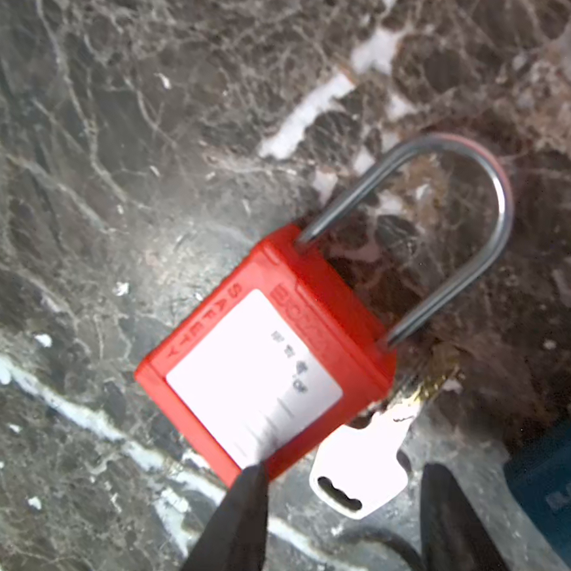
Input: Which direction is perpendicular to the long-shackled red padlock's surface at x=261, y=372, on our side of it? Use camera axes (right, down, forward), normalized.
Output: (-0.30, 0.29, -0.91)
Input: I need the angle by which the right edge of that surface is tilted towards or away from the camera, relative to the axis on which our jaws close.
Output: towards the camera by 11°
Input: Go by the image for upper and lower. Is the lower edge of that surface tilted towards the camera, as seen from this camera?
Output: no
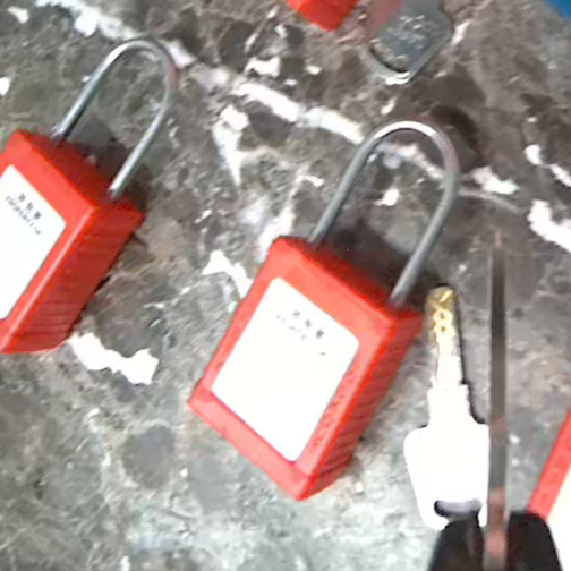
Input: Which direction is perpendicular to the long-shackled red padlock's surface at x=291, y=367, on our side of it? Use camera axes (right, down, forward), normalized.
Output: (-0.49, -0.01, -0.87)
